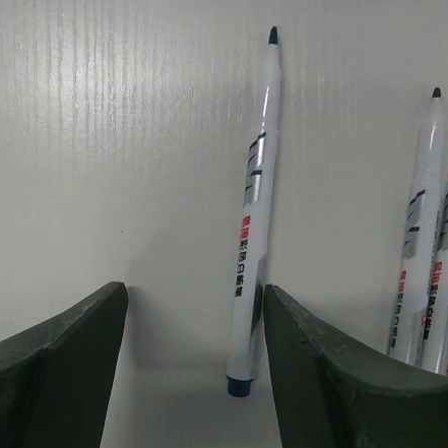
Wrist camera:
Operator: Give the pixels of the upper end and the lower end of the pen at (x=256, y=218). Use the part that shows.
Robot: (x=274, y=26) and (x=238, y=396)
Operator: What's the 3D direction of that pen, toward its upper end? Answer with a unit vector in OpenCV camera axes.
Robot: x=0.09, y=-1.00, z=-0.02
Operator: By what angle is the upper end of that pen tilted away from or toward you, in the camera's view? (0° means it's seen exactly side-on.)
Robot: 0 degrees
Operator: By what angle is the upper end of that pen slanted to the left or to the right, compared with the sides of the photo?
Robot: To the right by 6 degrees
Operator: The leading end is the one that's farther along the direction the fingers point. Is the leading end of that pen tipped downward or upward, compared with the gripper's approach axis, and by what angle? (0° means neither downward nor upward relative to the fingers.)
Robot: Upward by 44 degrees
